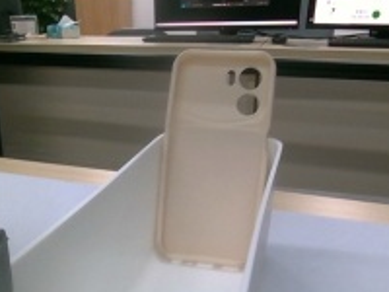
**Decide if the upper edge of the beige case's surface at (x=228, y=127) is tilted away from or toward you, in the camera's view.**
Away

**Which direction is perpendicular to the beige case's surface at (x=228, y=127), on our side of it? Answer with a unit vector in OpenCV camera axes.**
(-0.13, -0.14, -0.98)

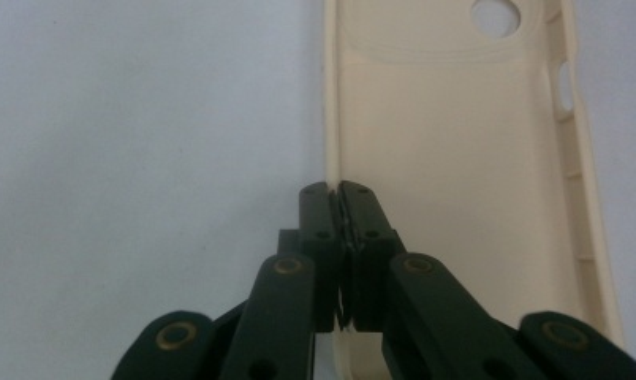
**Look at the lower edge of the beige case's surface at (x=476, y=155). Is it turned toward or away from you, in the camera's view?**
Toward

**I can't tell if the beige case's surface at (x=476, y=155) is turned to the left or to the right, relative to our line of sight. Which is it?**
Right

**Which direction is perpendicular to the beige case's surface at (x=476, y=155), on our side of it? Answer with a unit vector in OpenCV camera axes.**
(0.08, -0.13, -0.99)

